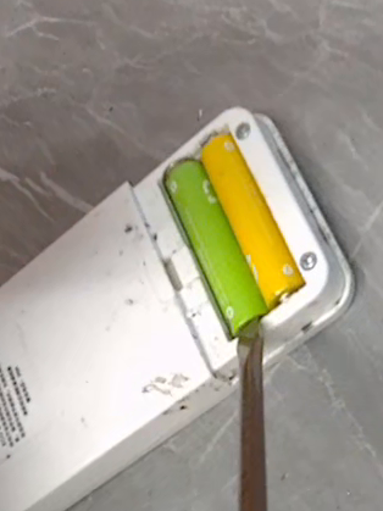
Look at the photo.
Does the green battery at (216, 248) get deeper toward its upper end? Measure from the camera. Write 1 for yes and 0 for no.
1

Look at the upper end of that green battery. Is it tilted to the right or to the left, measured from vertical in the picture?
Left

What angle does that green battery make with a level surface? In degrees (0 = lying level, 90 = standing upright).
7°

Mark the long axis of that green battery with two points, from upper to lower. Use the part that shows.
(176, 162) and (253, 332)

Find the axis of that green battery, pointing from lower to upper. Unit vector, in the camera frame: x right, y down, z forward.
(-0.36, -0.76, 0.54)

